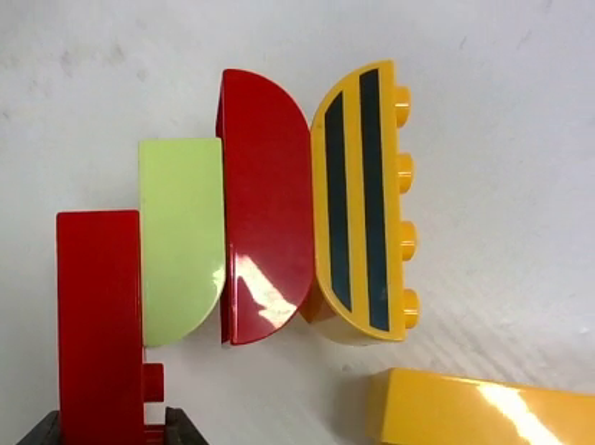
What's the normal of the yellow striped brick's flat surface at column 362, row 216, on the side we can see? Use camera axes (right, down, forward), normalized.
x=0.22, y=-0.24, z=-0.95
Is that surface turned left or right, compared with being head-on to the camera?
Right.
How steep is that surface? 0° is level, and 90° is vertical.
12 deg.
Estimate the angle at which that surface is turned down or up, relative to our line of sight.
Up by 15 deg.
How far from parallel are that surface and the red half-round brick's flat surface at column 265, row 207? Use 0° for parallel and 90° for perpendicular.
3 deg.
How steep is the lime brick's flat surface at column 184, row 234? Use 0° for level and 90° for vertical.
11 deg.
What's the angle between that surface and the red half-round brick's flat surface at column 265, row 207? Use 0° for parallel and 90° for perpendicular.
2 deg.
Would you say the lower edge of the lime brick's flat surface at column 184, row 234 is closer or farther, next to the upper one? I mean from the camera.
Closer.
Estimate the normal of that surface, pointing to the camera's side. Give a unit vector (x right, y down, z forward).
x=0.21, y=-0.24, z=-0.95
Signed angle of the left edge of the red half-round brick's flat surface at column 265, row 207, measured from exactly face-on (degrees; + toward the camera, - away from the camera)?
7
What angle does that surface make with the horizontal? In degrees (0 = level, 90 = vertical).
10 deg.
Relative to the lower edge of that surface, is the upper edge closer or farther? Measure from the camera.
Farther.
